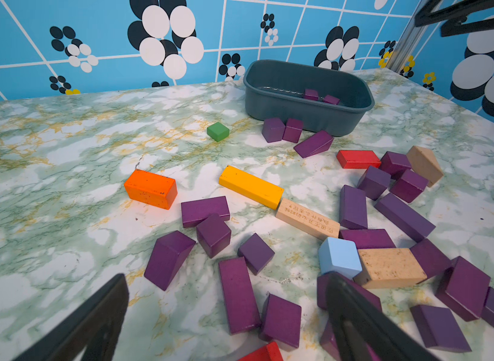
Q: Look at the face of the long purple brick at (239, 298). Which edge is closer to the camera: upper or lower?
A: lower
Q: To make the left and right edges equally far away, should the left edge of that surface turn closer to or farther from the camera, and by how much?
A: turn it 7 degrees farther from the camera
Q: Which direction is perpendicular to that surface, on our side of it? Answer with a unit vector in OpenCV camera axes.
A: [0.13, -0.65, -0.74]
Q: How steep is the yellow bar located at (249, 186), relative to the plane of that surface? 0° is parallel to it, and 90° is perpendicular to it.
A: 1 degree
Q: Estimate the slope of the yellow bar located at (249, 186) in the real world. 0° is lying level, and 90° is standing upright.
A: 1 degree
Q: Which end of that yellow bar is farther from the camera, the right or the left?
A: left
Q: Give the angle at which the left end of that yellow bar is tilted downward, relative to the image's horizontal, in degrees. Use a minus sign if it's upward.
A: -24
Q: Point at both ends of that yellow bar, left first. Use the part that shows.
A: (221, 173) and (280, 200)
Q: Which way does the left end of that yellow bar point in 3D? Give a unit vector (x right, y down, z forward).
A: [-0.91, -0.38, 0.18]
